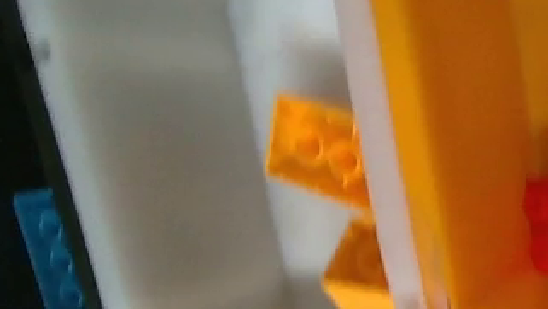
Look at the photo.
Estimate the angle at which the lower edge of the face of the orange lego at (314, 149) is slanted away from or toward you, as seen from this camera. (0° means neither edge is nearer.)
4° away
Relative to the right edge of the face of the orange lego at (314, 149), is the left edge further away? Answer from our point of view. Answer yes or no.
yes
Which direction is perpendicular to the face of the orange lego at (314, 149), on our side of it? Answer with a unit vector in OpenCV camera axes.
(-0.62, 0.06, -0.79)
